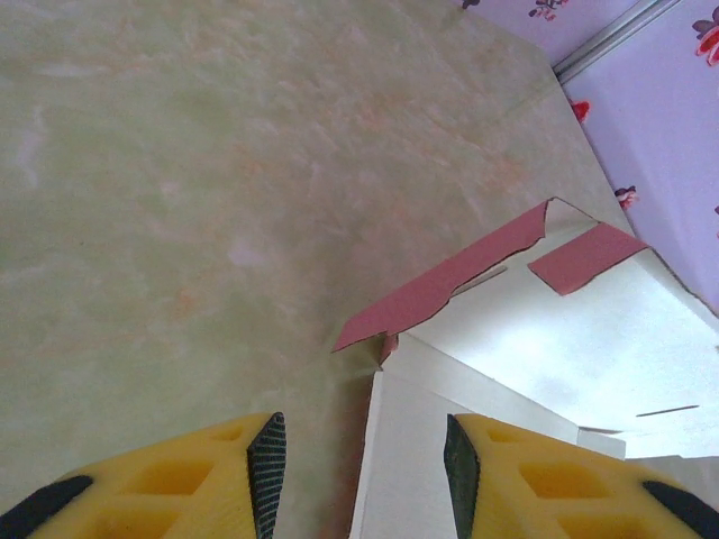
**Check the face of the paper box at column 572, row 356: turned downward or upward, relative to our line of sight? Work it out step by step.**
Normal (right, down, forward): [-0.20, 0.80, -0.56]
Result: Downward.

